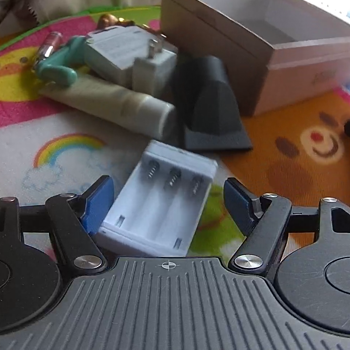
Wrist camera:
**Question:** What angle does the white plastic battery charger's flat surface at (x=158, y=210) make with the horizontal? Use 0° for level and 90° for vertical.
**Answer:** 2°

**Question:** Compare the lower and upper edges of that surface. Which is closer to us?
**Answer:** lower

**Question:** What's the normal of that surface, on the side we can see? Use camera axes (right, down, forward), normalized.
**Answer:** (0.07, -0.60, -0.79)

